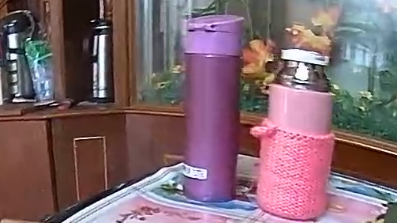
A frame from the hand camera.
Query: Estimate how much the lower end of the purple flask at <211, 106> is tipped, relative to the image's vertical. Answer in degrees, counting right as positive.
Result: 1
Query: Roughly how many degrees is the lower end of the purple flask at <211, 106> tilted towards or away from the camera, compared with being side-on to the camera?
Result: Away from the camera by 6°
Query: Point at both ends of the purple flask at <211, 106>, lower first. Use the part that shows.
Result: <211, 201> and <209, 14>
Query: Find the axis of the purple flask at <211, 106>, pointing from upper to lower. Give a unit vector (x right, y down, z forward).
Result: (0.00, 0.99, 0.11)
